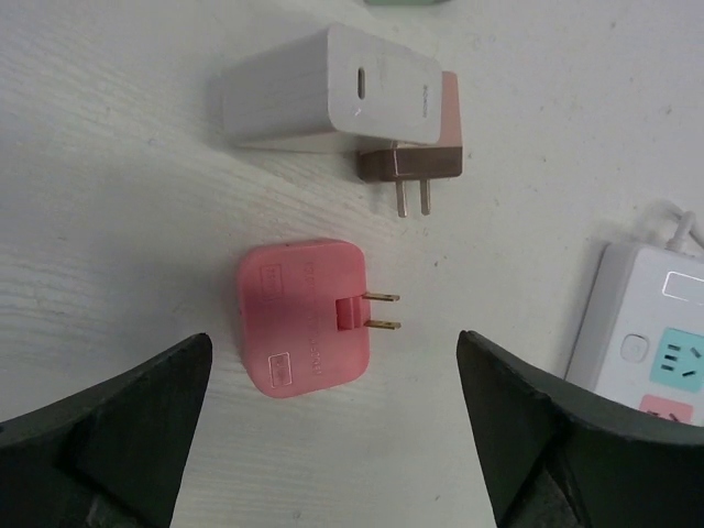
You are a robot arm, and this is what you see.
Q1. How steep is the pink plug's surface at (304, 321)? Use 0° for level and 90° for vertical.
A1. 1°.

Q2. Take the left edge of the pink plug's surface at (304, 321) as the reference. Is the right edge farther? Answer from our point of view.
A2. Yep.

